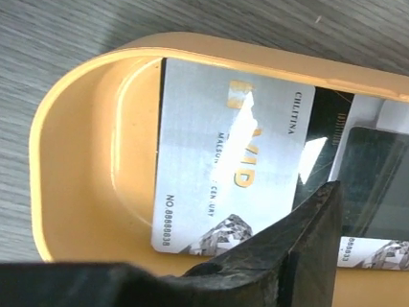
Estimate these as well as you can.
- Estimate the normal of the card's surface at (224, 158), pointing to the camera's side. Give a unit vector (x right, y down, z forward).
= x=-0.14, y=0.43, z=-0.89
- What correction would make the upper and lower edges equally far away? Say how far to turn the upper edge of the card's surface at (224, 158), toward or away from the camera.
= turn it 26 degrees away from the camera
